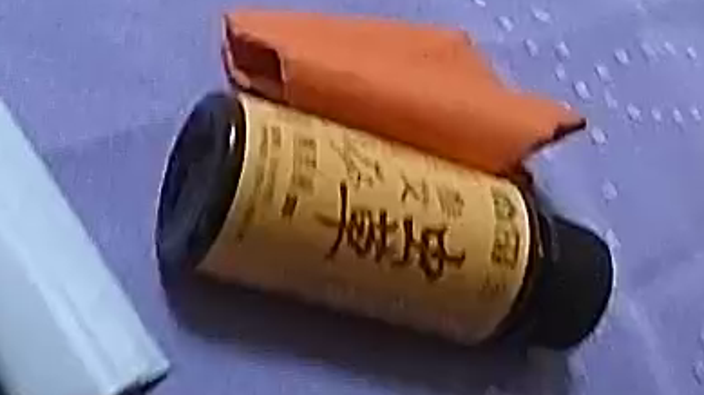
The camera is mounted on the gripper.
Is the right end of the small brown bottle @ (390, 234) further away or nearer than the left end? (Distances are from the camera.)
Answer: Further away
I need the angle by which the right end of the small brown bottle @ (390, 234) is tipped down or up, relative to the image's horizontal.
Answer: Down by 18 degrees
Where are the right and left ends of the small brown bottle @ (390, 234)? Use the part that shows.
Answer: (608, 304) and (168, 164)
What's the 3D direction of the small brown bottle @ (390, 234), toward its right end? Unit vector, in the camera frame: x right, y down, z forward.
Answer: (0.85, 0.27, 0.45)
